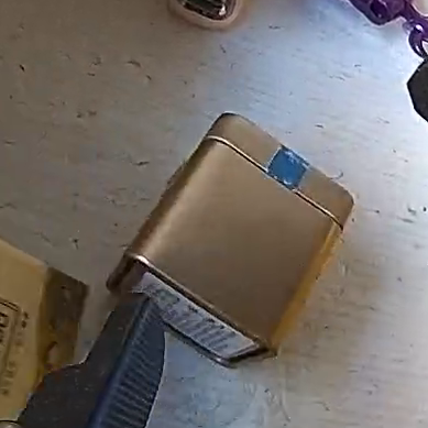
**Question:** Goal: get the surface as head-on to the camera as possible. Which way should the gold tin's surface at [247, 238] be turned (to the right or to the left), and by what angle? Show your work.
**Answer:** Normal (right, down, forward): x=0.28, y=-0.27, z=-0.92
Result: Turn it left by 19°

